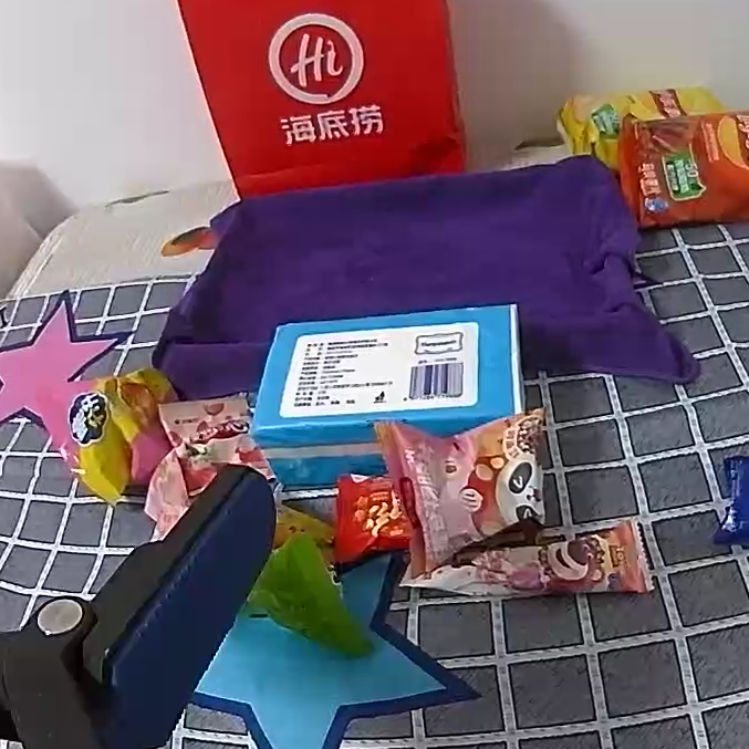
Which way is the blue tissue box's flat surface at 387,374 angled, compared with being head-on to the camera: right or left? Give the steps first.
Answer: Normal (right, down, forward): [-0.24, -0.65, -0.72]
Result: left
